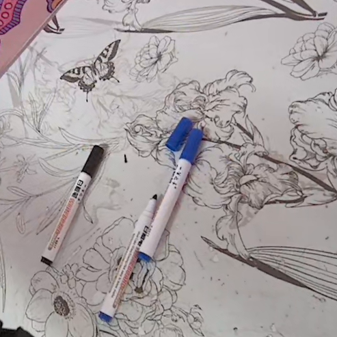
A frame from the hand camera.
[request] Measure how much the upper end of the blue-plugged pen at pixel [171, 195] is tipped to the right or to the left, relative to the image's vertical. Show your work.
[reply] Ends: upper [198, 127]; lower [144, 261]
Result: Right by 22°.
